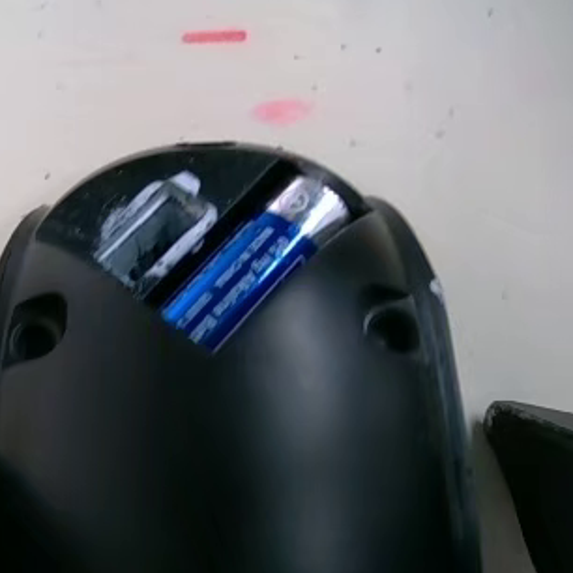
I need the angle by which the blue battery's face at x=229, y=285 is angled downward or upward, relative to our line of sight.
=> 31° upward.
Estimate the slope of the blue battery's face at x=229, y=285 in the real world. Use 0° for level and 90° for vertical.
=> 5°.
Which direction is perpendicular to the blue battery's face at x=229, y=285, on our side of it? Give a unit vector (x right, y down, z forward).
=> x=0.04, y=-0.51, z=-0.86
